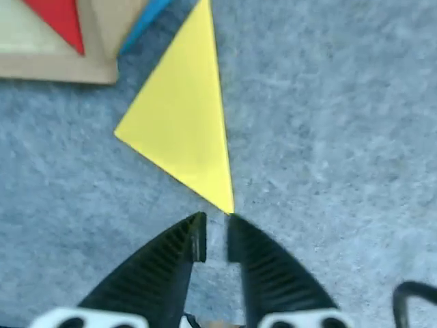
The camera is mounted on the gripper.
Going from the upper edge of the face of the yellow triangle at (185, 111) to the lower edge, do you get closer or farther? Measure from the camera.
Farther
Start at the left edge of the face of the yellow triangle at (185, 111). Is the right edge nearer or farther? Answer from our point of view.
Nearer
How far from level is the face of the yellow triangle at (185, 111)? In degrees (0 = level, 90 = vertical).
2 degrees
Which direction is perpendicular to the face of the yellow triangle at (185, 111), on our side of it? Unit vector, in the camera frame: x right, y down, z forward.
[-0.09, 0.47, -0.88]
